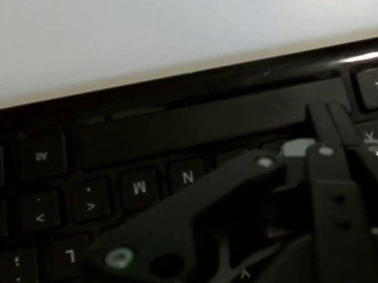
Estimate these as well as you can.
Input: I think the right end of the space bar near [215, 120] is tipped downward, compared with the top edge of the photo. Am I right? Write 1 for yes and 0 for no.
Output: 0
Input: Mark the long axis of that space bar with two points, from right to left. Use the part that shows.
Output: [345, 90] and [79, 151]
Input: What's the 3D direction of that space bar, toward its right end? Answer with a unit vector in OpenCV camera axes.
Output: x=0.98, y=-0.22, z=-0.04
